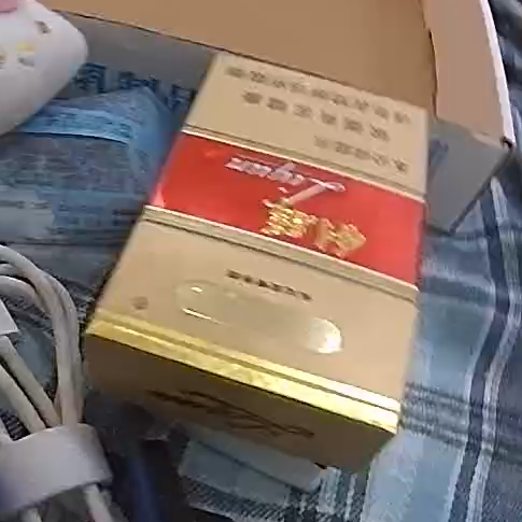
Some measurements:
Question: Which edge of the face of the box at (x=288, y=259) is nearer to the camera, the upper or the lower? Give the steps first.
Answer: Normal (right, down, forward): [0.16, -0.61, -0.78]
Result: Lower.

